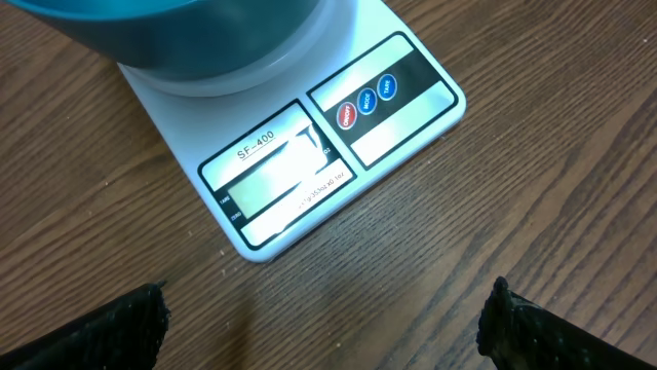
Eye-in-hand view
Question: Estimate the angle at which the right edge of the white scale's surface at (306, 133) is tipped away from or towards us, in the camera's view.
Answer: 4° towards us.

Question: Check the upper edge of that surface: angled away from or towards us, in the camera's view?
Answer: Away from us.

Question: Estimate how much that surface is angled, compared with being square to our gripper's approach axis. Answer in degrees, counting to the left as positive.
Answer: 0

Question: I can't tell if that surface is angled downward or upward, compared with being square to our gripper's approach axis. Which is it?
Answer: Upward.

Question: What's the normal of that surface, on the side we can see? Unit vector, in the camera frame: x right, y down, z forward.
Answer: [-0.01, -0.19, -0.98]

